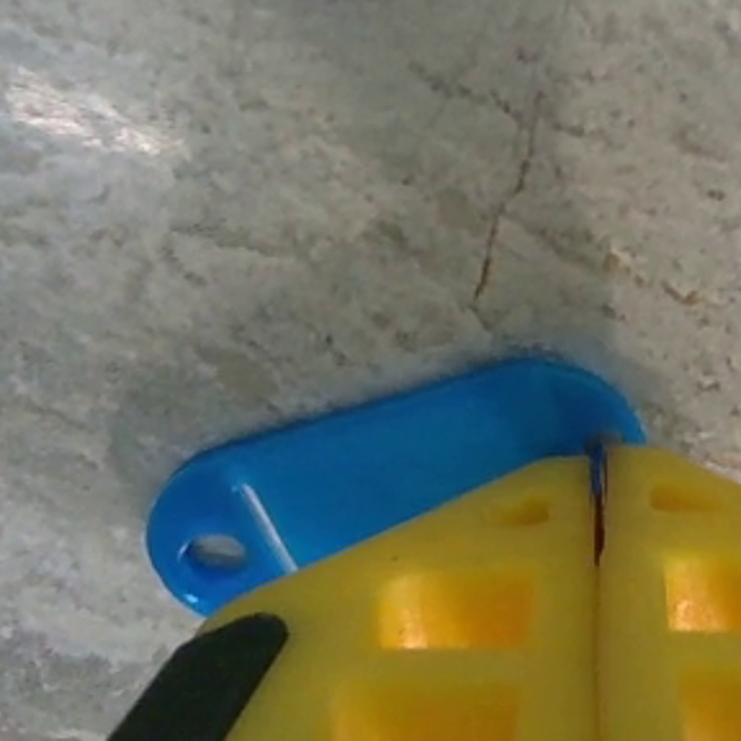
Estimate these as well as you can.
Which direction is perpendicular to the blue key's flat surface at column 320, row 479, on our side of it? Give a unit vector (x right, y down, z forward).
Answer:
[-0.14, 0.50, -0.85]
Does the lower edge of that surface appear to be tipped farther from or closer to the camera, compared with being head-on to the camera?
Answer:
farther from the camera
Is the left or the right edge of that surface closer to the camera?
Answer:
the right edge
